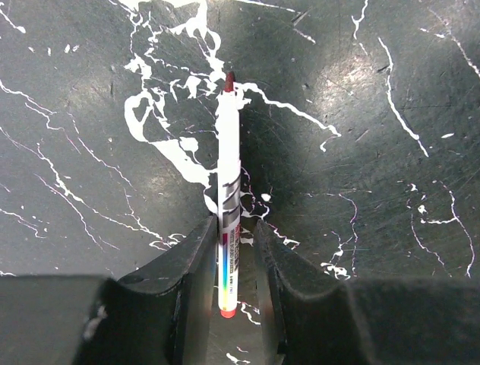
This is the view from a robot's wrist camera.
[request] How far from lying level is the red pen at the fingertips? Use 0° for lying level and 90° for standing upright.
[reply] 9 deg
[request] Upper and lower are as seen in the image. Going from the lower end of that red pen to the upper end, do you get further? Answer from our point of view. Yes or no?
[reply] no
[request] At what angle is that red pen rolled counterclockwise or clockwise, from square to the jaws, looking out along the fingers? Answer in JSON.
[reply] {"direction": "CW", "degrees": 1}
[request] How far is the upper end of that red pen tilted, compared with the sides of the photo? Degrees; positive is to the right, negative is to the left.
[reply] 0
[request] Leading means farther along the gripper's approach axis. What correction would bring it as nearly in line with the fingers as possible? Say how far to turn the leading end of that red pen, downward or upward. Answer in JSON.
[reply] {"turn": "down", "degrees": 61}
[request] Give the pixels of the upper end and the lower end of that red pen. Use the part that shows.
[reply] (229, 72) and (228, 317)
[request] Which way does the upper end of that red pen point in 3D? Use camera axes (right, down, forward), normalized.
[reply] x=0.01, y=-0.94, z=-0.35
